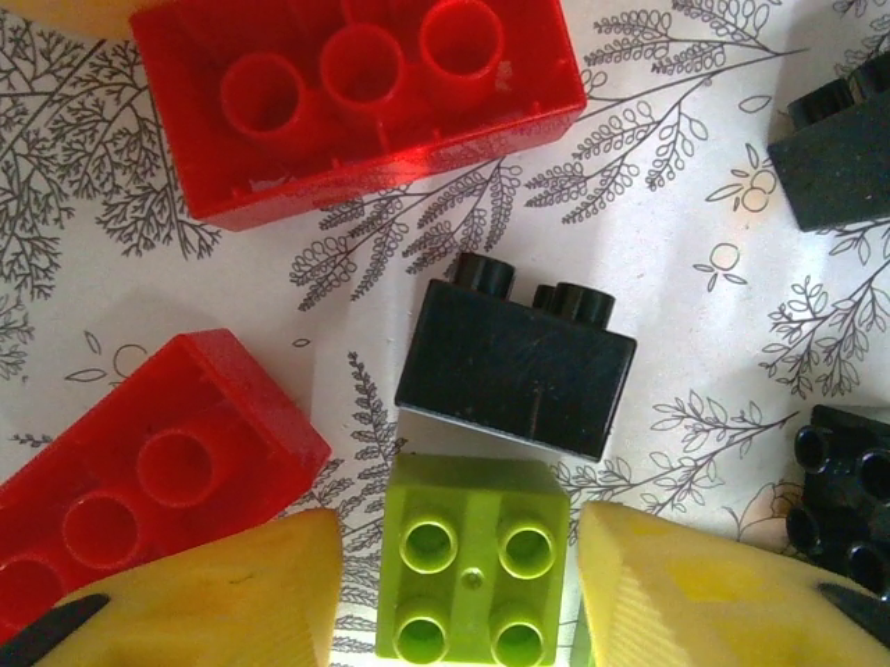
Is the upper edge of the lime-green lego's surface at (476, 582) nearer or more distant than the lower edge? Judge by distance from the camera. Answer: Nearer
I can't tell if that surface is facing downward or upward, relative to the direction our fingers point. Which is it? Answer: Up
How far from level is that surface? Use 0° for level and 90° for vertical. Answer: 1 degree
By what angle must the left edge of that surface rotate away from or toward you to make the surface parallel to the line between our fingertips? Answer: Turn it away from me by 1 degree
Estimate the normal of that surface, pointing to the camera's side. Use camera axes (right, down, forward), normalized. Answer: [0.01, 0.07, -1.00]
